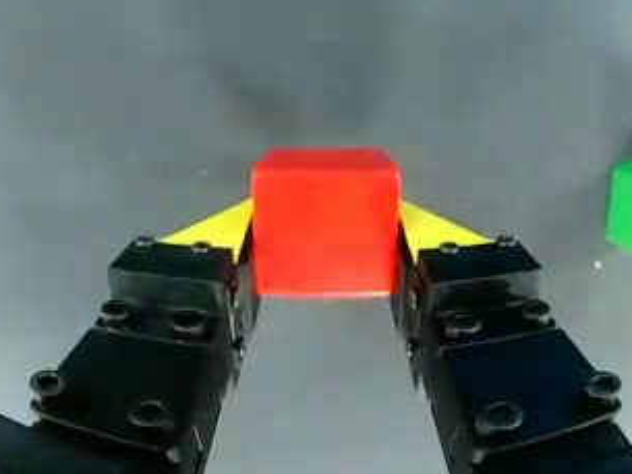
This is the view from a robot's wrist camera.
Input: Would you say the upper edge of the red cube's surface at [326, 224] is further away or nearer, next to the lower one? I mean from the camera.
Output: Nearer.
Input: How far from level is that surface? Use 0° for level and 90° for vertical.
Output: 5°.
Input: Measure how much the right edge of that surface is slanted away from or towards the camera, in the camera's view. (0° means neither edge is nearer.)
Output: 3° towards.
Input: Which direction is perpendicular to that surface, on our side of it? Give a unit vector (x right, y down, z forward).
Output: x=-0.07, y=0.29, z=-0.95
